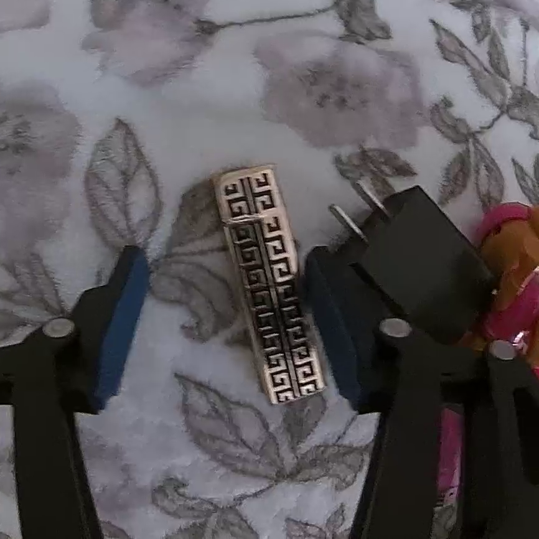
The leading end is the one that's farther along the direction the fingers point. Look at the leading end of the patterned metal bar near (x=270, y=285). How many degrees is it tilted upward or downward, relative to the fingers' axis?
Up by 65°.
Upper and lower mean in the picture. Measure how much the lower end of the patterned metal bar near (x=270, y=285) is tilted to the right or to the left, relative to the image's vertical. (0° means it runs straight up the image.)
Right by 14°.
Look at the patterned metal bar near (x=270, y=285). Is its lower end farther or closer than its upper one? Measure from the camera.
Farther.
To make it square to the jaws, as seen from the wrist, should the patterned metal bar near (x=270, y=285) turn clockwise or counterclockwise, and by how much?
Turn it CW by 16°.
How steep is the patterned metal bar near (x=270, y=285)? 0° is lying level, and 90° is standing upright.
2°.
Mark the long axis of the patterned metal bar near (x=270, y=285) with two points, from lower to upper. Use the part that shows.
(x=298, y=399) and (x=240, y=169)
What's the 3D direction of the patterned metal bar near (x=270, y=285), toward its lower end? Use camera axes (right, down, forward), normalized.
x=0.24, y=0.96, z=0.16
